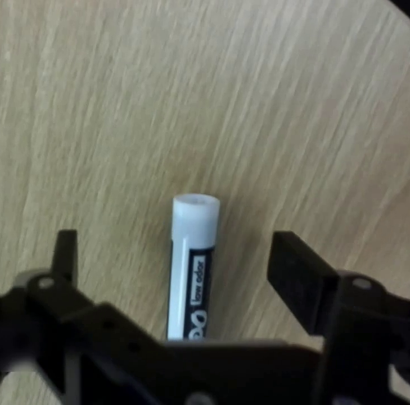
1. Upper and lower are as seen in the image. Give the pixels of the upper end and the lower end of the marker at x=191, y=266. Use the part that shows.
x=195, y=193 and x=186, y=342
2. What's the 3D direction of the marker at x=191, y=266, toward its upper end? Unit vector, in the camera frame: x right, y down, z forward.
(0.07, -0.97, -0.25)
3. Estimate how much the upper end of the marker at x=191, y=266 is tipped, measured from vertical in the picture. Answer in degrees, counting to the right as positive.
4
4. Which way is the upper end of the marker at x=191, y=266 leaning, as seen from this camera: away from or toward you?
toward me
